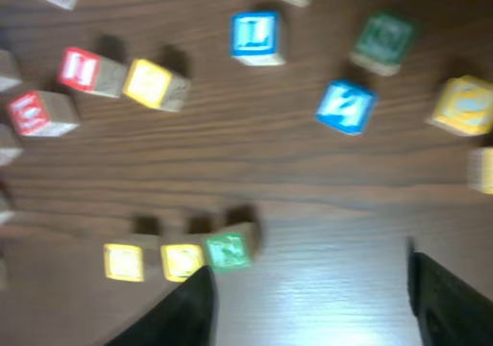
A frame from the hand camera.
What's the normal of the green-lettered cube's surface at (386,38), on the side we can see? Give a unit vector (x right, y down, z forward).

[-0.38, 0.09, -0.92]

